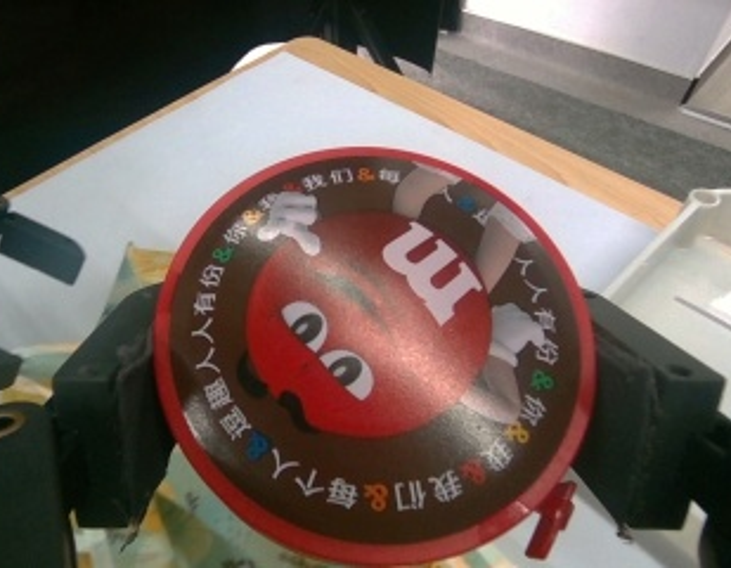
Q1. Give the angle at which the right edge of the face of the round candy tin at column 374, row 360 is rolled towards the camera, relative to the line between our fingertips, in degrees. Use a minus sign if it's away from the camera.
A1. 0

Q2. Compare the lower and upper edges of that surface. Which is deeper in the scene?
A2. Upper.

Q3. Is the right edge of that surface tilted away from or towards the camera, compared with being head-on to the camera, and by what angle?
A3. 8 degrees away.

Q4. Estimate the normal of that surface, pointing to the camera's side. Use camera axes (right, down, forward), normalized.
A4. x=0.11, y=-0.43, z=-0.89

